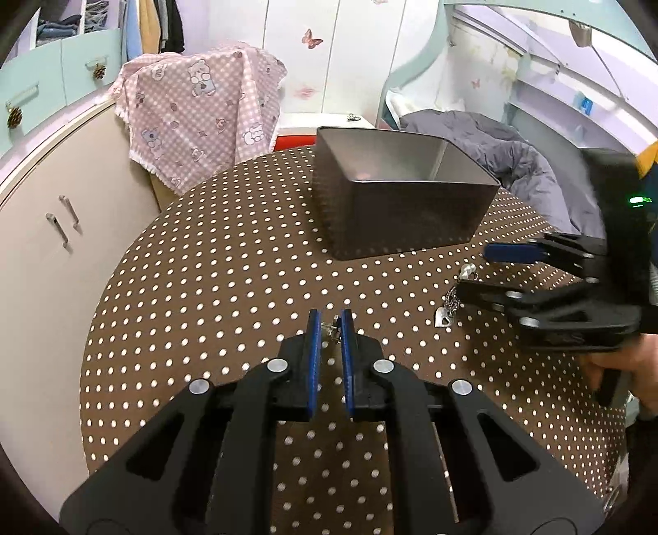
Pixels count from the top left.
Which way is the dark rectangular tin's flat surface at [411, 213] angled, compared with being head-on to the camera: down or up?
down

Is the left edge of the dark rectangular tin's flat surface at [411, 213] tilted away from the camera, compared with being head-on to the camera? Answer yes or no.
no

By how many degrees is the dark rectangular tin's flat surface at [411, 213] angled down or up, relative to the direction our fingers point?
down by 34 deg

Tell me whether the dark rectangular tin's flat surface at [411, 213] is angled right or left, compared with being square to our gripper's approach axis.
right

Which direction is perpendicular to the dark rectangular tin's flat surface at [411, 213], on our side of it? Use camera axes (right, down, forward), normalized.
x=0.25, y=0.76, z=-0.60

